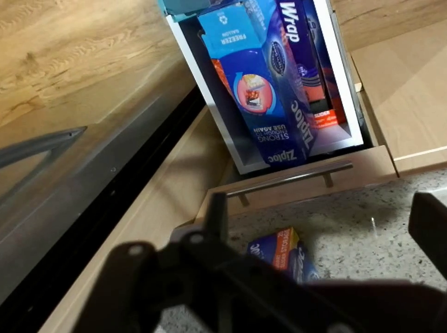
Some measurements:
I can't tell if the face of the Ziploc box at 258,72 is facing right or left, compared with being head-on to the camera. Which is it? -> Left
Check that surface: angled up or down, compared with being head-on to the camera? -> Down
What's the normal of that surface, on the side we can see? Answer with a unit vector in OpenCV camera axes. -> x=-0.40, y=0.64, z=-0.65
